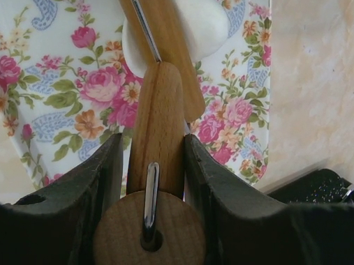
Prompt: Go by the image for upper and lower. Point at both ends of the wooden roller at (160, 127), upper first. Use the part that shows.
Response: (164, 61) and (155, 196)

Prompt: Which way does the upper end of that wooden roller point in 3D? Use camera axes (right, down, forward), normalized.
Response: (0.01, -0.73, 0.68)

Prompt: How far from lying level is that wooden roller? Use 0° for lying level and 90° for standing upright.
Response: 58°

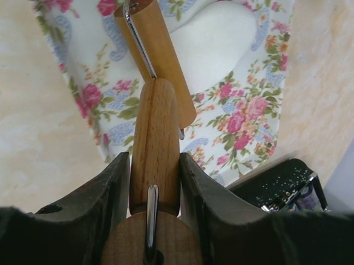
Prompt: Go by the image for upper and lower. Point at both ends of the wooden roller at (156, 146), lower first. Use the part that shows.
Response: (157, 215) and (154, 78)

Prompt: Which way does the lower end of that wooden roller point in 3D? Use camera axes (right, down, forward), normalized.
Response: (0.07, 0.75, -0.66)

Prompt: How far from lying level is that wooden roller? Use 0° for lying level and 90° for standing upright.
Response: 61°

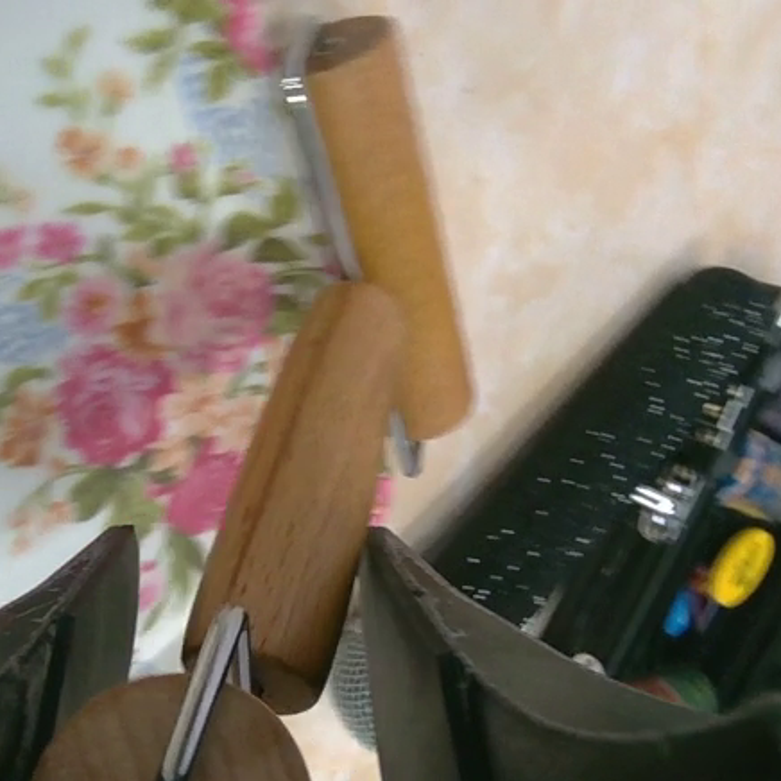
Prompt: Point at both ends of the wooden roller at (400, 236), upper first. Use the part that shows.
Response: (339, 21) and (455, 432)

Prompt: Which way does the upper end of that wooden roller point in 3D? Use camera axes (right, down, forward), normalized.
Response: (-0.26, -0.78, -0.57)

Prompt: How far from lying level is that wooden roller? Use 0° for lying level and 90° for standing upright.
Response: 5°

